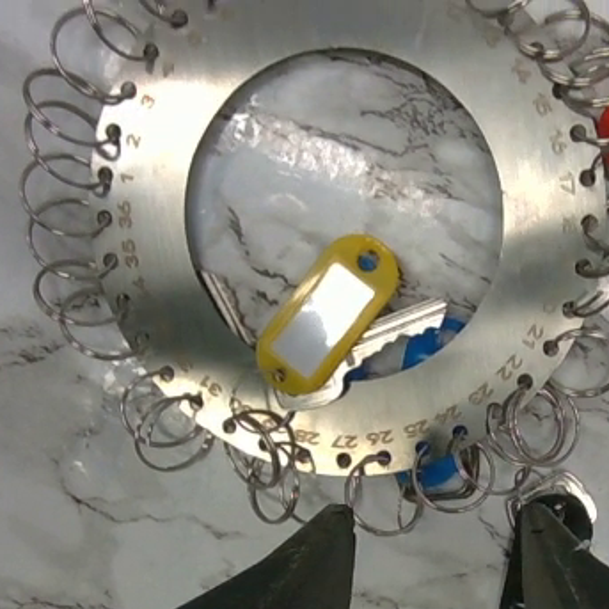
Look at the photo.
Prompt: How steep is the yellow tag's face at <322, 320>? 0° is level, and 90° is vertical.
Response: 8 degrees.

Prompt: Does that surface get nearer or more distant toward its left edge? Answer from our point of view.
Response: More distant.

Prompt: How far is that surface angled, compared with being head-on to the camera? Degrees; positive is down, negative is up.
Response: -5

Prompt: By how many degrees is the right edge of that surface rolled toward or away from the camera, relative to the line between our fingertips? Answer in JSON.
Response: {"direction": "toward", "degrees": 4}

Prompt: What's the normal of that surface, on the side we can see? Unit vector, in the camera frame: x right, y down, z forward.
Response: x=-0.29, y=-0.10, z=-0.95

